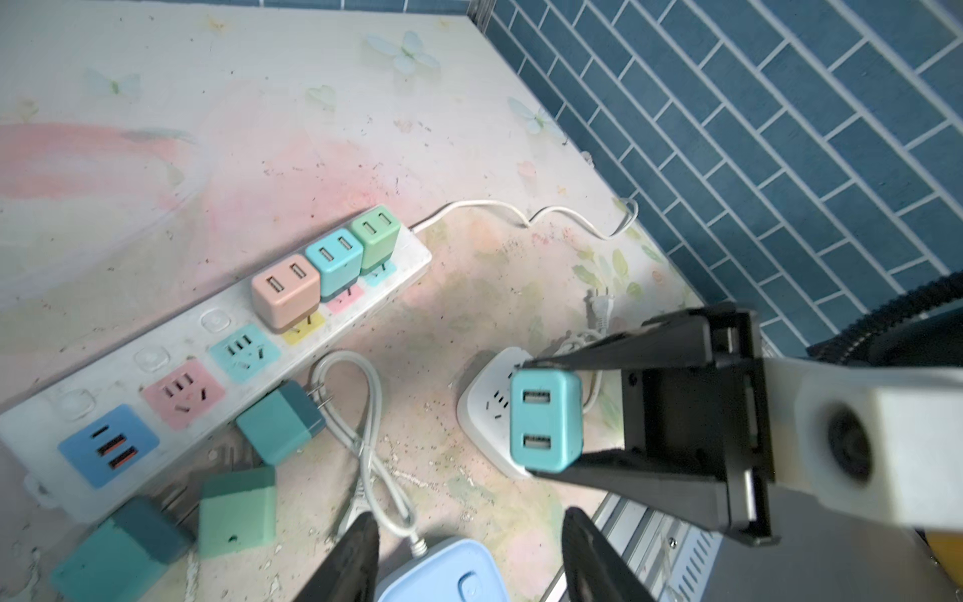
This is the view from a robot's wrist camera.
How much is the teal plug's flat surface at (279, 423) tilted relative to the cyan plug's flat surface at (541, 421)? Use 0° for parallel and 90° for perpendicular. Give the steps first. Normal (right, down, forward): [0.39, -0.45, -0.81]
Other normal: [-0.41, -0.21, -0.88]
Result: 50°
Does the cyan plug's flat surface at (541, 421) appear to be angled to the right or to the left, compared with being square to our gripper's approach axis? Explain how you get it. Normal (right, down, forward): [-0.41, -0.21, -0.88]
Fingers: [-0.05, -0.38, 0.92]
Result: to the left
